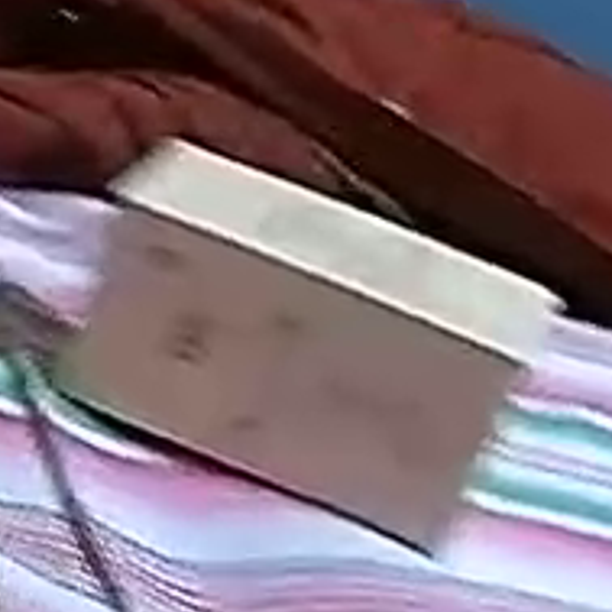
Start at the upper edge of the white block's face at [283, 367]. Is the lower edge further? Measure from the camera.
Yes.
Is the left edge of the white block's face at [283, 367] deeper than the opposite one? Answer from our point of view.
Yes.
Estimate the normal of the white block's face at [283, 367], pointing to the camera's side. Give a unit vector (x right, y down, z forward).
(-0.21, 0.24, -0.95)
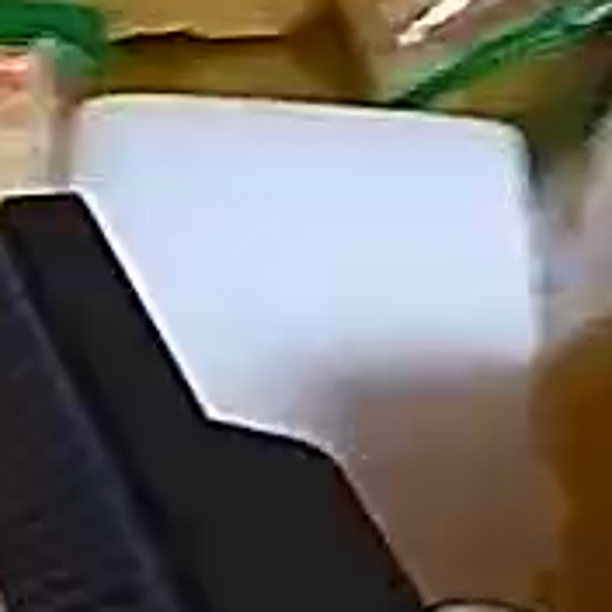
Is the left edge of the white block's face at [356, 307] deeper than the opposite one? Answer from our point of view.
No.
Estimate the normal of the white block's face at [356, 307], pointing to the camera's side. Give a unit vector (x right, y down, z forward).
(0.20, -0.55, -0.81)
